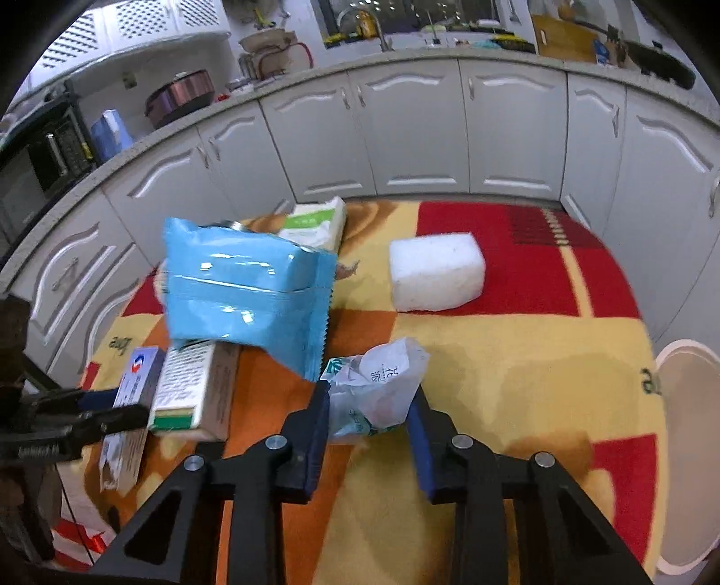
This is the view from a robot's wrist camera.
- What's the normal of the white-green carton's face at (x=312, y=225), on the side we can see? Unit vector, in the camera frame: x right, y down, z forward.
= (-0.18, -0.64, -0.75)
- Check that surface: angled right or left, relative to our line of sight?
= Left
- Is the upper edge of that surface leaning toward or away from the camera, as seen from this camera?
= Away
